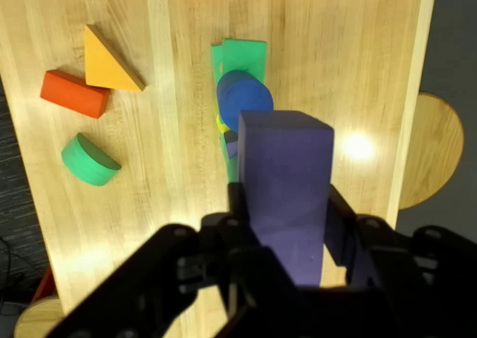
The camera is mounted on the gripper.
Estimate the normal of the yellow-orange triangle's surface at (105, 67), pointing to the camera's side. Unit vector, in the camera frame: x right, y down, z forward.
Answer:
[0.18, 0.29, -0.94]
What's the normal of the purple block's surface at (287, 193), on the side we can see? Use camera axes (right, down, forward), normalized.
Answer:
[0.09, 0.17, -0.98]
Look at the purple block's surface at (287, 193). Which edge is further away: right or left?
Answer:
the right edge
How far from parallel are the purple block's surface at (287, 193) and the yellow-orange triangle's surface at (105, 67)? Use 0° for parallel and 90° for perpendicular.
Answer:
9°
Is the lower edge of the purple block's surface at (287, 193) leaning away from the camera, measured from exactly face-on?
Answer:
yes
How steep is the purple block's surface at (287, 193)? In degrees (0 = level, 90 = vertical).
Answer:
12°
